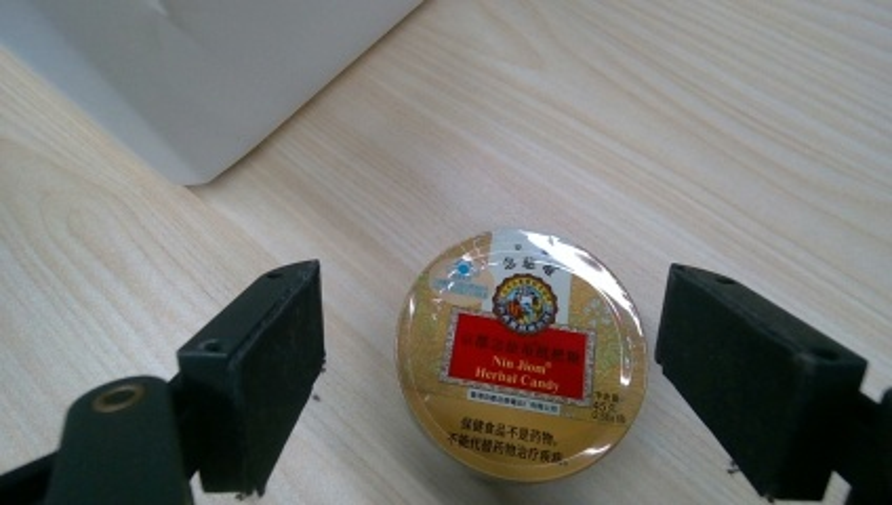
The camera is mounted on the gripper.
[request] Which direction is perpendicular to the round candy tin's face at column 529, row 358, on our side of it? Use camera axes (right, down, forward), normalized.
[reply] [0.02, -0.38, -0.93]
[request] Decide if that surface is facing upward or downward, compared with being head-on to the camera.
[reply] Up.
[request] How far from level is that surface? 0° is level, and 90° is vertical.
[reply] 1°.
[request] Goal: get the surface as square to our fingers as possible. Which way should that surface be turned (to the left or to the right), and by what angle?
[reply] 0°.
